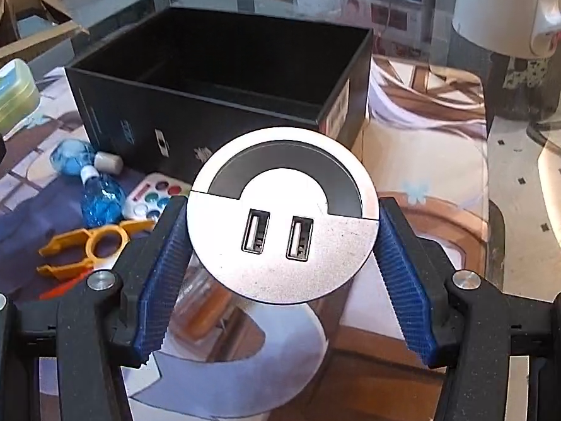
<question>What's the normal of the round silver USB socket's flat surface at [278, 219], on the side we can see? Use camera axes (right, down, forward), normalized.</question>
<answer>x=0.00, y=-0.43, z=-0.90</answer>
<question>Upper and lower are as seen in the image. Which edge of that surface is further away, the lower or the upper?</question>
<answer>Upper</answer>
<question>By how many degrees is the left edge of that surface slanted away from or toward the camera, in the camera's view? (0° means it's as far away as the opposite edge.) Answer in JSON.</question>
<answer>{"direction": "none", "degrees": 0}</answer>
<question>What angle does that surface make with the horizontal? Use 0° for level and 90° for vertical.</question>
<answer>16°</answer>
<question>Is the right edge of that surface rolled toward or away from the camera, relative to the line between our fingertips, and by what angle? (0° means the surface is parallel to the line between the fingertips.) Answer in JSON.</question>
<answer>{"direction": "none", "degrees": 0}</answer>
